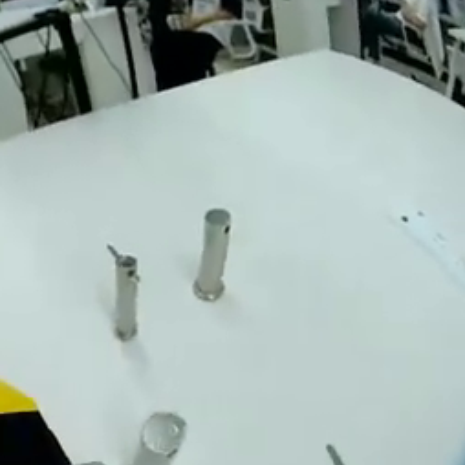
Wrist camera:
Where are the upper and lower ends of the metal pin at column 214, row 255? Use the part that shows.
column 219, row 209 and column 206, row 301
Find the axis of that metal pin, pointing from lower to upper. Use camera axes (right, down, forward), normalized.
(0.11, -0.81, -0.57)
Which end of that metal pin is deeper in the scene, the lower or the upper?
lower
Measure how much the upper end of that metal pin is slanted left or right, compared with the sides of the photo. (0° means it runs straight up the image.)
8° right
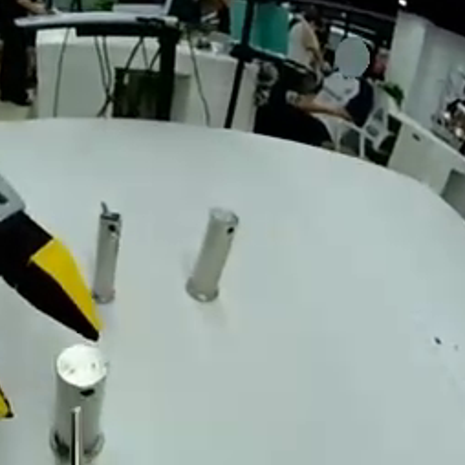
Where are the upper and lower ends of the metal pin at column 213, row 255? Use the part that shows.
column 226, row 210 and column 198, row 300
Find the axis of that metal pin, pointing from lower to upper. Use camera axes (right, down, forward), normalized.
(0.30, -0.84, -0.45)
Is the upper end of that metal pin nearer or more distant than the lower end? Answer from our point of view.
nearer
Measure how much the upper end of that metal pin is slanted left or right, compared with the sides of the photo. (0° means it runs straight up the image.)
18° right
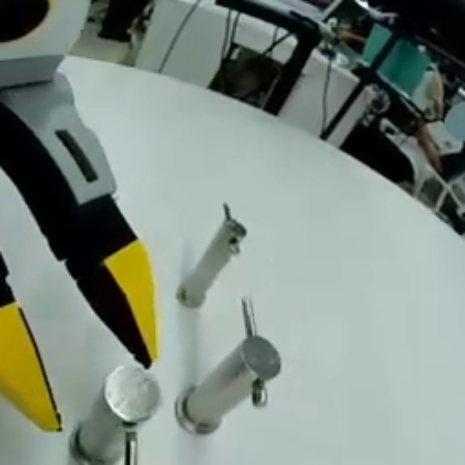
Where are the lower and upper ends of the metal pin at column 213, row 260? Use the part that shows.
column 184, row 304 and column 242, row 216
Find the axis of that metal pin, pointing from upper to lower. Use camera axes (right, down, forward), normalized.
(-0.46, 0.70, 0.55)
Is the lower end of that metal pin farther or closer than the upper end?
farther
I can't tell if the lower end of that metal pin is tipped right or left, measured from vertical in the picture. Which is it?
left
